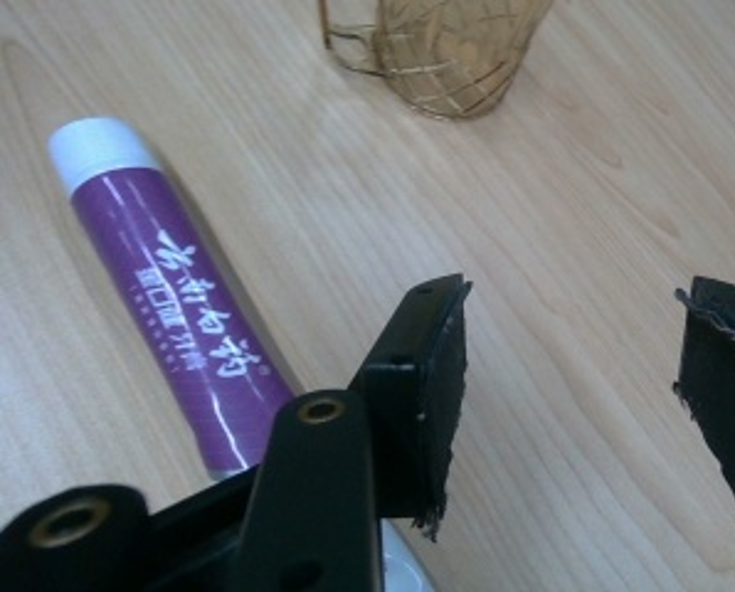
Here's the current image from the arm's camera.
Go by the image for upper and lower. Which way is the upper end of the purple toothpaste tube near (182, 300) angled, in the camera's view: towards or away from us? Away.
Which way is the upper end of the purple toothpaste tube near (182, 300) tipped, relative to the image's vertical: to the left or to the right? Left.
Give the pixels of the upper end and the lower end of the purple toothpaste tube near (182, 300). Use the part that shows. (78, 120) and (271, 454)
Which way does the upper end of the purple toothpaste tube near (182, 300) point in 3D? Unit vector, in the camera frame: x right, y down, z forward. [-0.50, -0.82, 0.27]
